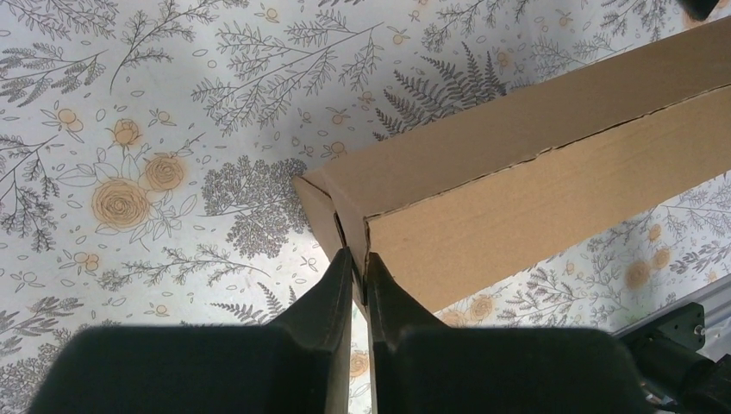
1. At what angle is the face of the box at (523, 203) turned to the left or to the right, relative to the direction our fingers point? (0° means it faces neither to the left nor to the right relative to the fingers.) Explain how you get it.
Normal (right, down, forward): x=0.36, y=0.45, z=-0.82
Fingers: x=0.00, y=-0.76, z=0.65
Result: Right by 23 deg.
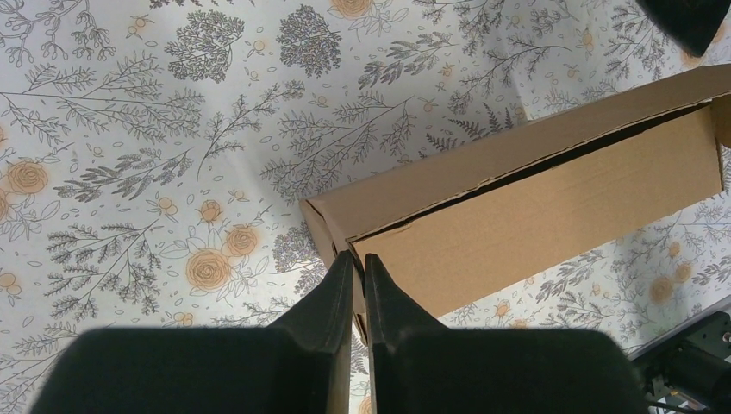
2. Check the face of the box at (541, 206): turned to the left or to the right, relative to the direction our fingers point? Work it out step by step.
Normal (right, down, forward): x=0.25, y=0.15, z=-0.96
Fingers: x=0.00, y=-0.76, z=0.65
Result: Right.
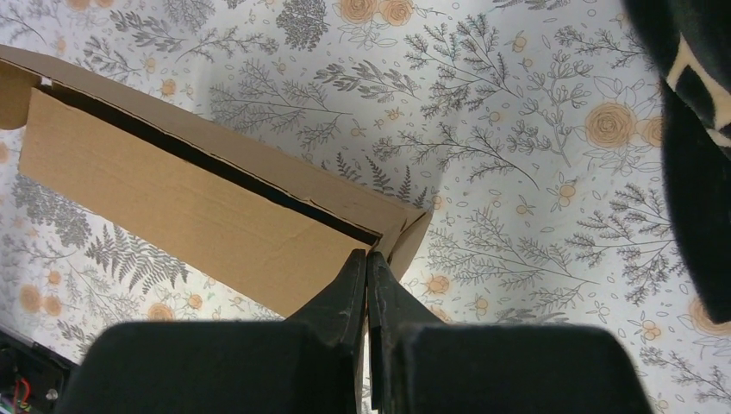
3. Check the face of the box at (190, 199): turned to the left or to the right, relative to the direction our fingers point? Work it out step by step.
Normal (right, down, forward): x=-0.28, y=0.14, z=-0.95
Fingers: x=0.01, y=-0.76, z=0.65
Result: Left.
